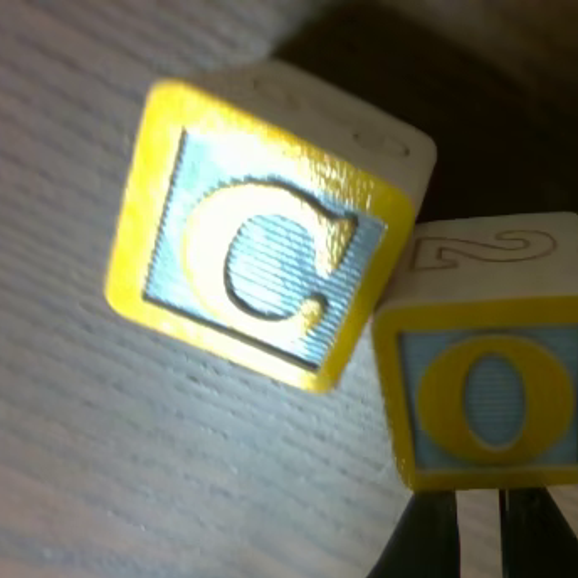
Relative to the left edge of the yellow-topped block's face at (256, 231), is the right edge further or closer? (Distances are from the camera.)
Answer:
closer
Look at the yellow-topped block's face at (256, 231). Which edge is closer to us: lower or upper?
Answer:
the upper edge
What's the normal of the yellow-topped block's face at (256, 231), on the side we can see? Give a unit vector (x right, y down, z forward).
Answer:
x=-0.29, y=0.41, z=-0.86
